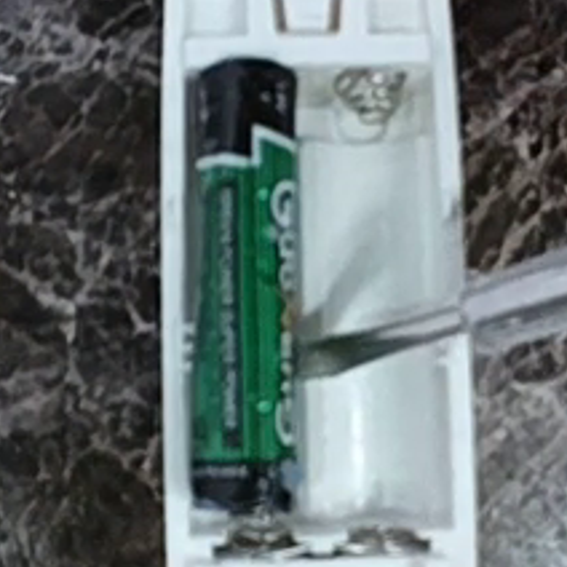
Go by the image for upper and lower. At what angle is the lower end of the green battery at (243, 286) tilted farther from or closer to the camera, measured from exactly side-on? 12 deg closer to the camera
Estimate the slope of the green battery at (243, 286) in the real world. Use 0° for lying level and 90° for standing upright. 5 deg
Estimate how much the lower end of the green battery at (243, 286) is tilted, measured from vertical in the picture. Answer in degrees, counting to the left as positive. 0
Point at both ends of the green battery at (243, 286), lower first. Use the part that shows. (244, 512) and (245, 60)
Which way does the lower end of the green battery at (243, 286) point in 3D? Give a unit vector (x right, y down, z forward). [0.01, 0.98, -0.20]
